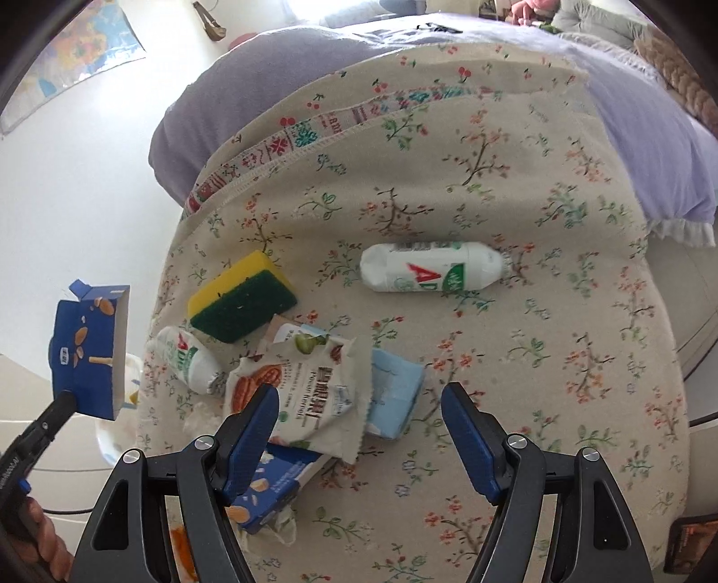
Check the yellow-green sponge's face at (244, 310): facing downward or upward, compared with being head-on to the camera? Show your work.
Normal (right, down, forward): x=0.39, y=0.73, z=-0.56
Result: Downward
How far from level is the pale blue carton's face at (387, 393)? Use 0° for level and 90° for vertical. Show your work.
Normal (right, down, forward): x=-0.25, y=-0.47, z=-0.85
Up: x=-0.25, y=-0.50, z=-0.83
Result: 2°
